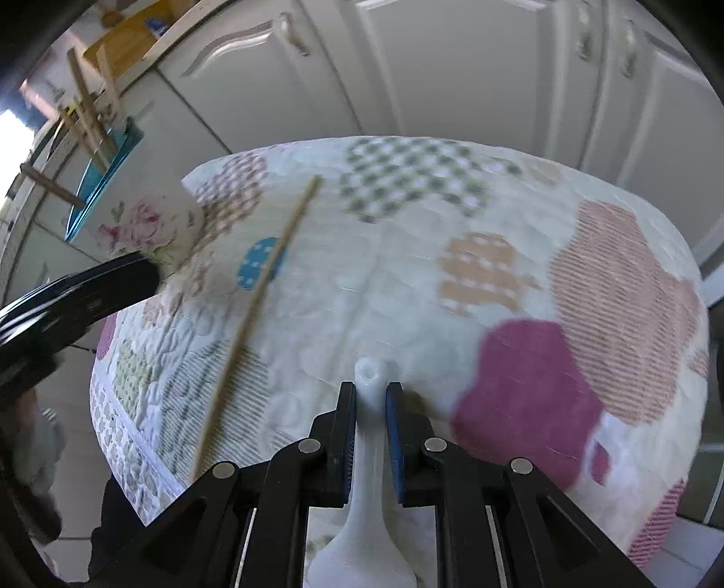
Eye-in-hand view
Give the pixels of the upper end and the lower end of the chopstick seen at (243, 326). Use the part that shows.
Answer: (320, 176) and (193, 484)
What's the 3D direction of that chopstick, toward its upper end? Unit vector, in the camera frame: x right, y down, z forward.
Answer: [0.34, -0.89, 0.31]
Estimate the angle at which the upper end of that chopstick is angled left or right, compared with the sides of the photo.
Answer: right by 22°
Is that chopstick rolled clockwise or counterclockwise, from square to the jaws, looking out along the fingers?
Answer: clockwise
